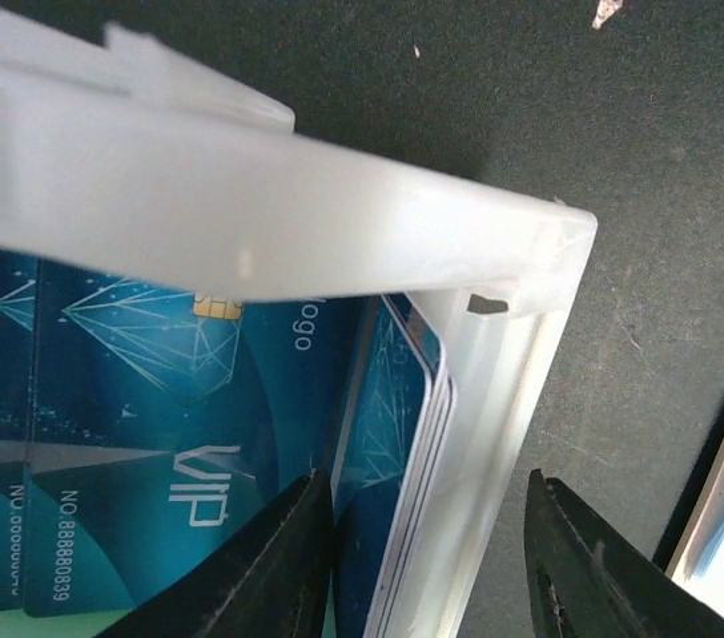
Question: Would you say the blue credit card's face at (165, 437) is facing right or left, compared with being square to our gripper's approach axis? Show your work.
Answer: Normal (right, down, forward): (0.13, 0.25, -0.96)
Fingers: (0.13, -0.42, 0.90)
Result: right

